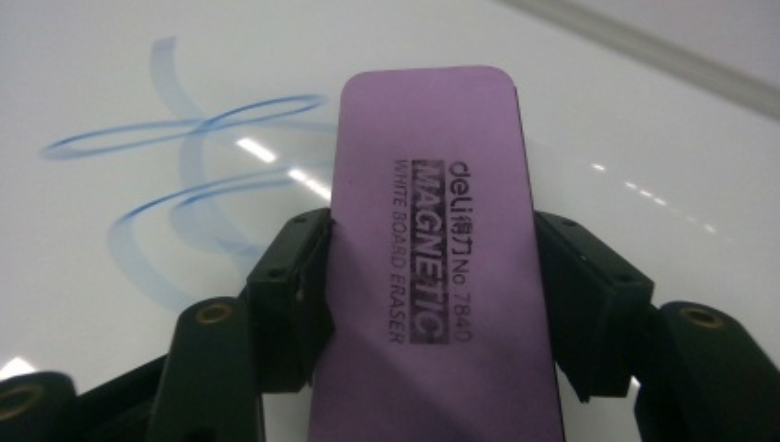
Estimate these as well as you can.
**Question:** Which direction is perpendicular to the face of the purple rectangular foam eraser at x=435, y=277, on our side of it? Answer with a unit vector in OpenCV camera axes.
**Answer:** [-0.10, -0.34, -0.94]

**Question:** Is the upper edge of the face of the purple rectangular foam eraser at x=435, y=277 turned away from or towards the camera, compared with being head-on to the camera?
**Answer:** Away from the camera

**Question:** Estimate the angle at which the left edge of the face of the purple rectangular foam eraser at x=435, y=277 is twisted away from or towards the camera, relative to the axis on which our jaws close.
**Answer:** Away from the camera by 6 degrees

